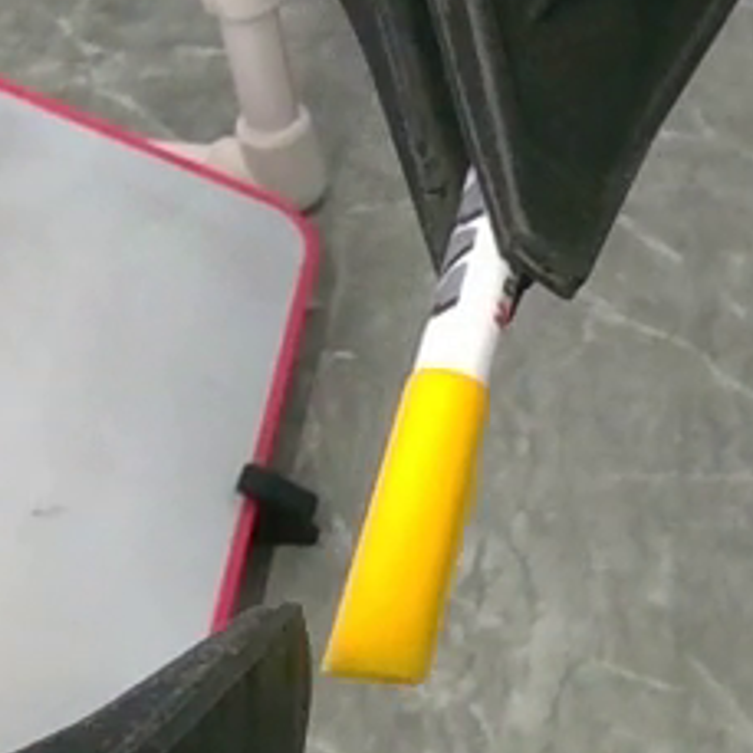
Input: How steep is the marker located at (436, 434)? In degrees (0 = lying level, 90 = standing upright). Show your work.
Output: Ends: lower (370, 684); upper (503, 184)
Axis, upper to lower (right, down, forward): x=-0.25, y=0.83, z=-0.51
Up: x=-0.17, y=-0.64, z=-0.75
Result: 6 degrees
